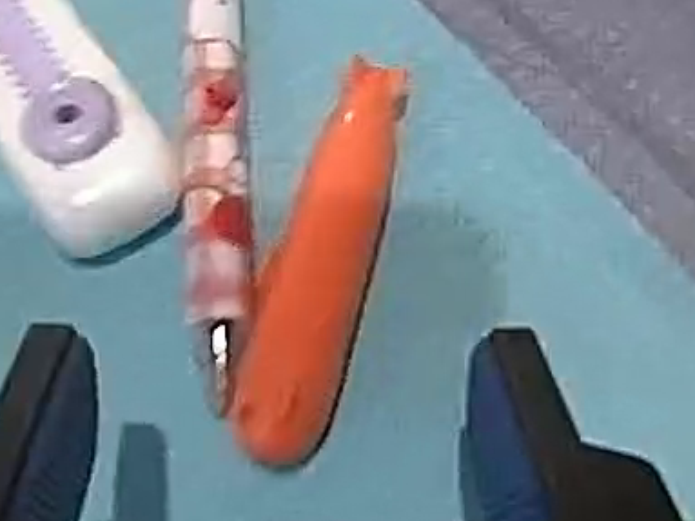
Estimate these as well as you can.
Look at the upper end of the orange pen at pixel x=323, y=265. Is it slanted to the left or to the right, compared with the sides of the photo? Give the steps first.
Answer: Ends: upper x=385, y=63; lower x=258, y=465
Result: Right.
